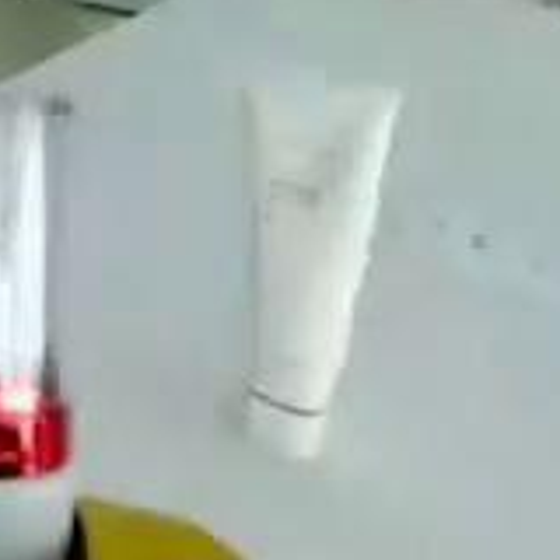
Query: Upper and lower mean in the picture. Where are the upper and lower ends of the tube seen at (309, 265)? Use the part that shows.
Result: (322, 72) and (278, 455)
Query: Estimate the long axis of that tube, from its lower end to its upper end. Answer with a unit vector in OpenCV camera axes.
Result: x=0.07, y=-0.82, z=-0.57
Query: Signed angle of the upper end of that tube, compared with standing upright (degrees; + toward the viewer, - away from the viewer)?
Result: -4
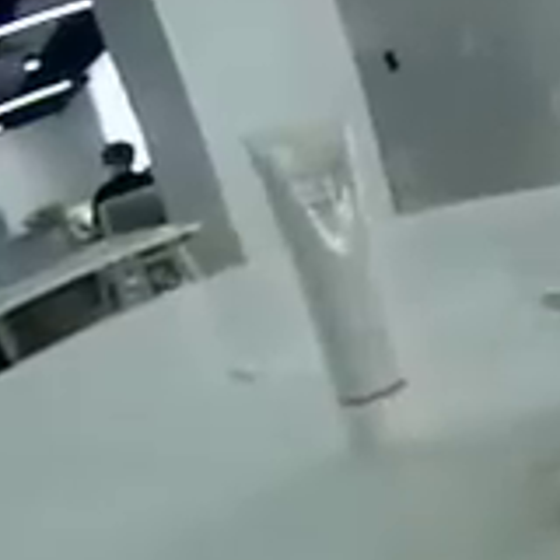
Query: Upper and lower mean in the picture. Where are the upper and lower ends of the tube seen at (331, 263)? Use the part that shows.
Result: (287, 125) and (372, 404)
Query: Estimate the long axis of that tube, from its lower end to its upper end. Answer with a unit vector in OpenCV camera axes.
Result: x=-0.29, y=-0.94, z=-0.14
